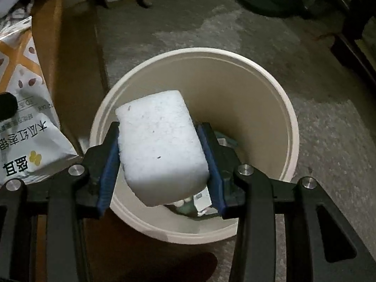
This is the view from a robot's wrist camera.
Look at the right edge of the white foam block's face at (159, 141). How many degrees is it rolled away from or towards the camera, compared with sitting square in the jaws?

11 degrees towards.

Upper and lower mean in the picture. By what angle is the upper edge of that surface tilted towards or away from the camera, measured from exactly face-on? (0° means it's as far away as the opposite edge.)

35 degrees away.

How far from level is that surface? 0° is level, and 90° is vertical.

15 degrees.

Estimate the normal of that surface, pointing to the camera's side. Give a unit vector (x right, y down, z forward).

x=-0.08, y=-0.56, z=-0.83

